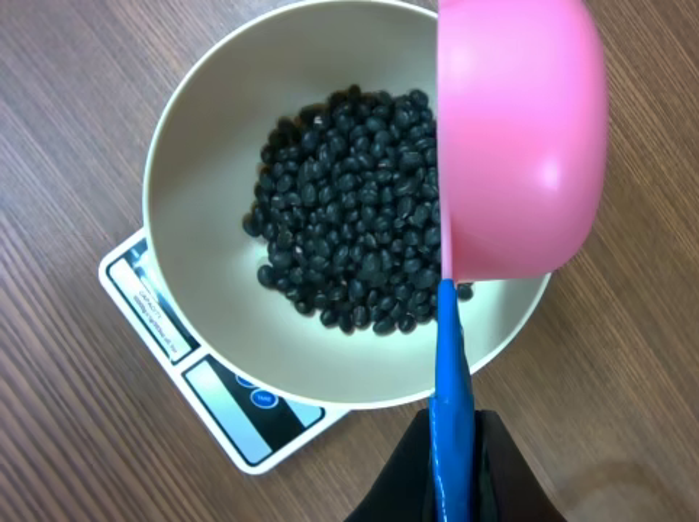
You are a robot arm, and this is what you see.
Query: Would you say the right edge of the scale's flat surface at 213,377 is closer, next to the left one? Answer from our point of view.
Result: Yes.
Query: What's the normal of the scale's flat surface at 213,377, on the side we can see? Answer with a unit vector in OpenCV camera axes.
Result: (-0.25, 0.04, -0.97)
